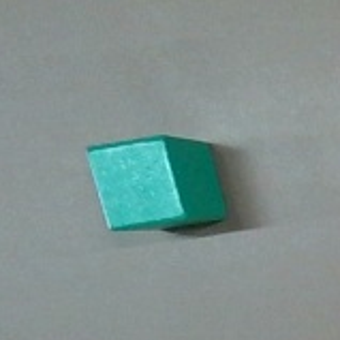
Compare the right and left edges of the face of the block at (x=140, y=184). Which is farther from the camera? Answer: The left edge
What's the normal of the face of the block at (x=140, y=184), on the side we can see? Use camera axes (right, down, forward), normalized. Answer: (-0.51, 0.01, -0.86)
